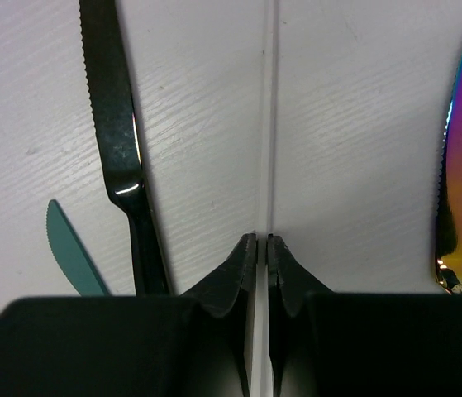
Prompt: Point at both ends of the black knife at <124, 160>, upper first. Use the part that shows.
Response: <88, 0> and <156, 297>

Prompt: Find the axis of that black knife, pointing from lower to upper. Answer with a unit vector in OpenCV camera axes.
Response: (-0.18, -0.97, -0.13)

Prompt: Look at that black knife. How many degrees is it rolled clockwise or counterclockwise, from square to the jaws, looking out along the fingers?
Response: CCW by 12°

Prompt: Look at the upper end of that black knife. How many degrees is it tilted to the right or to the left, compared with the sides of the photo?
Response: left by 13°

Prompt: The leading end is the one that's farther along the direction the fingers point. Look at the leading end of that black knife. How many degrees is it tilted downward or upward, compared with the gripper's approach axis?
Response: up by 49°

